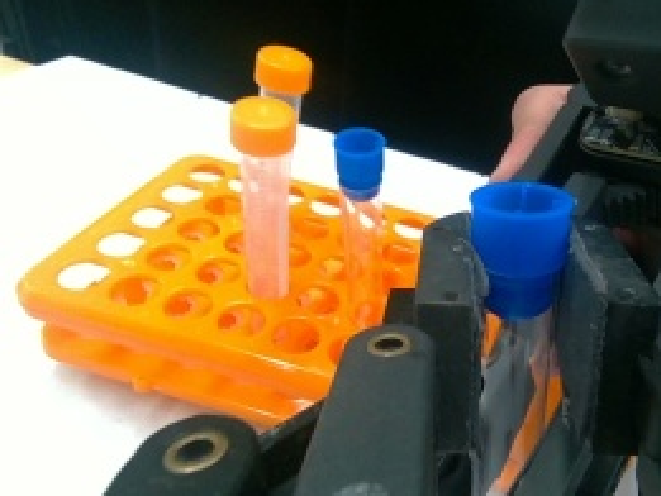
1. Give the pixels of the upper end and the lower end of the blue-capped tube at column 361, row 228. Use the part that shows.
column 362, row 128 and column 361, row 327
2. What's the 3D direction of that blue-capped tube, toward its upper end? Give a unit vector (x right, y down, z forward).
(-0.03, -0.67, -0.74)
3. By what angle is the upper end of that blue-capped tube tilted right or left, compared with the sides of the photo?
0°
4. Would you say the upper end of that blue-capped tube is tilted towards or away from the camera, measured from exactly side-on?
towards
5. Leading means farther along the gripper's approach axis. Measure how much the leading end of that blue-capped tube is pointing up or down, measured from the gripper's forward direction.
down by 60°
